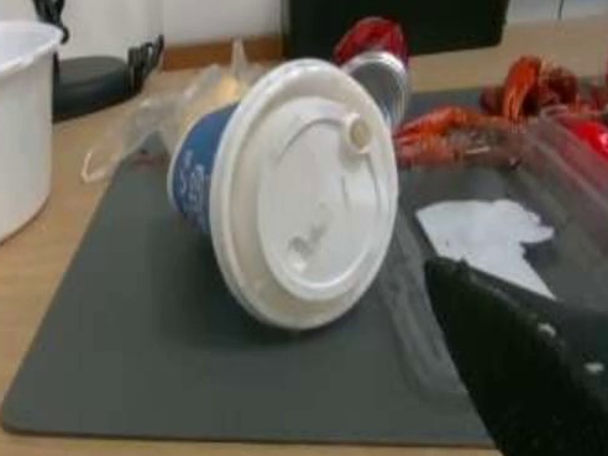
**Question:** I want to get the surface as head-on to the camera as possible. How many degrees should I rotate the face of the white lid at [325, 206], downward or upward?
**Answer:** turn it 6 deg up

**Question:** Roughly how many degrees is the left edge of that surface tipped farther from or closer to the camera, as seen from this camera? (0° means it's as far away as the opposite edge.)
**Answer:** 31 deg closer

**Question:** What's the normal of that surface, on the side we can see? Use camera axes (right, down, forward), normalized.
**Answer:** (0.48, 0.11, -0.87)

